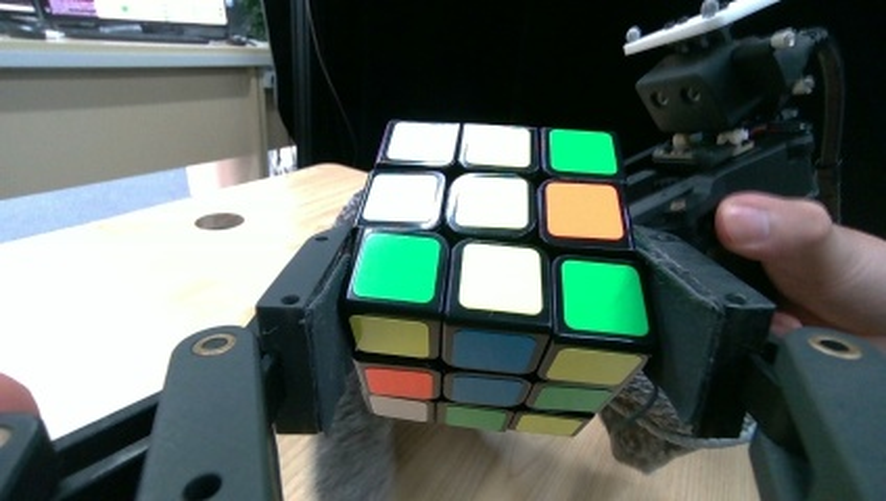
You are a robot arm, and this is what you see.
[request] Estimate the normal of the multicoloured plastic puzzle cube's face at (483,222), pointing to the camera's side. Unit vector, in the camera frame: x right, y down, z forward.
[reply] x=0.01, y=-0.60, z=-0.80
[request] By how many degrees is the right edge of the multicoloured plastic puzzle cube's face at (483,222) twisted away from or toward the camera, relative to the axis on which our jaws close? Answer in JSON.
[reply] {"direction": "none", "degrees": 0}
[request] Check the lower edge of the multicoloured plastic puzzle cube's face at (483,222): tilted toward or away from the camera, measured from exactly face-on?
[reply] toward
